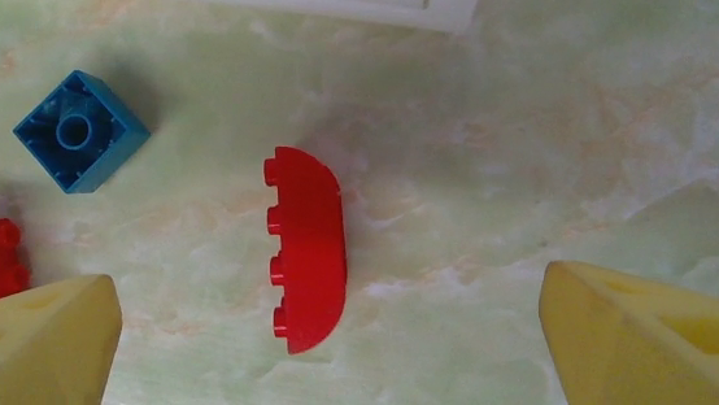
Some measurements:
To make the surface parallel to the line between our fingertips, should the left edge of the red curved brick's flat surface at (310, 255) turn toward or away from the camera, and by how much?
Turn it toward the camera by 4 degrees.
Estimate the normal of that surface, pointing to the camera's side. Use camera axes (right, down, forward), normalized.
[-0.01, 0.06, -1.00]
